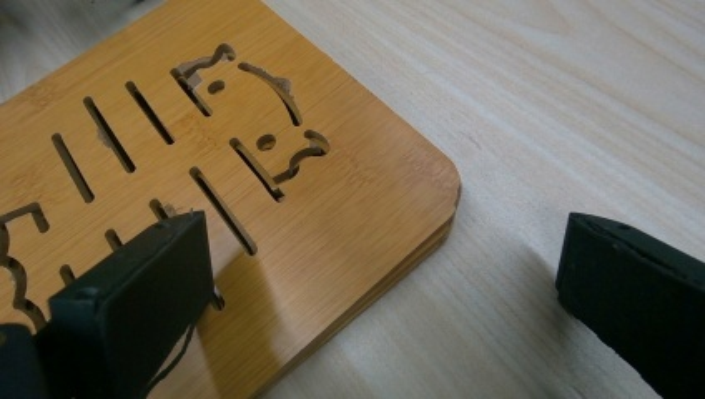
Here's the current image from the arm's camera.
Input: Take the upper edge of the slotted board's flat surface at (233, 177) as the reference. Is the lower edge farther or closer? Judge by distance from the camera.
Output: Closer.
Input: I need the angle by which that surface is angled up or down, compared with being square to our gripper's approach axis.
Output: 41° up.
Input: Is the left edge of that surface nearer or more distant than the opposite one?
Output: More distant.
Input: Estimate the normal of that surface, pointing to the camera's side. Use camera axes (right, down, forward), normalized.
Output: [-0.12, -0.39, -0.91]
